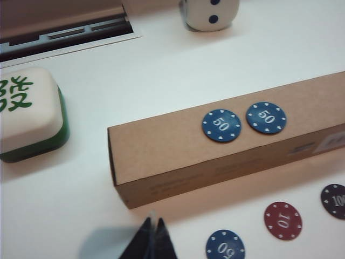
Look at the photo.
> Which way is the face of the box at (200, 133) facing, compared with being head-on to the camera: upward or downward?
Up
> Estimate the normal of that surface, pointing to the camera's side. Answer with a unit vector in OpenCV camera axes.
x=-0.03, y=-0.54, z=-0.84
